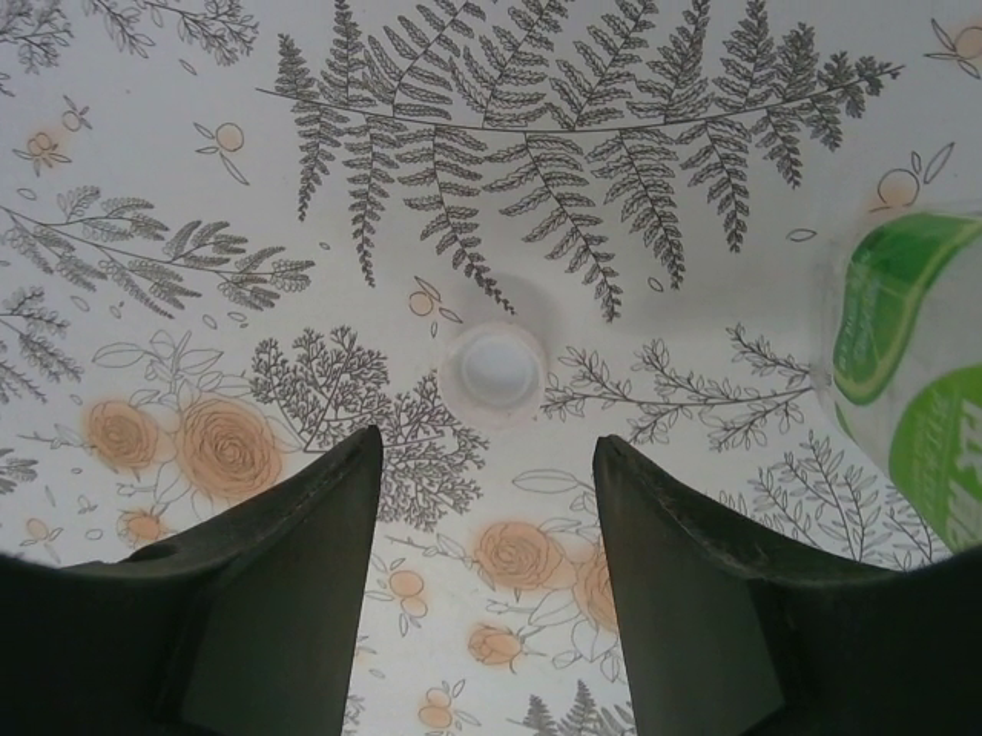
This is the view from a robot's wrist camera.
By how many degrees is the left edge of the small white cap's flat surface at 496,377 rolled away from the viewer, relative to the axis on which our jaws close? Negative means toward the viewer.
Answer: 10
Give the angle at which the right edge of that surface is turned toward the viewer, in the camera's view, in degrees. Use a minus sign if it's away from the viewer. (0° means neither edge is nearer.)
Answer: 10
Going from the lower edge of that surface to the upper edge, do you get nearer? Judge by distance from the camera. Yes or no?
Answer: Yes.
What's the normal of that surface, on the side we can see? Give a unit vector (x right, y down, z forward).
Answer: [-0.18, 0.31, -0.93]
